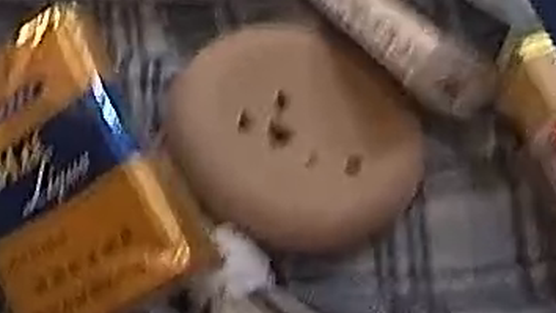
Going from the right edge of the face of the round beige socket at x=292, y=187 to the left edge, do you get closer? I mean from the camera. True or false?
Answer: True
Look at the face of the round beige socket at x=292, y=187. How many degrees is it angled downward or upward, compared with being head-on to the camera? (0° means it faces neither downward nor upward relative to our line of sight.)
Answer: Upward by 29 degrees
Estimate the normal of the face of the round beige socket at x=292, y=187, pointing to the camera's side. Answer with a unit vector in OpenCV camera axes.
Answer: (0.38, -0.48, -0.79)
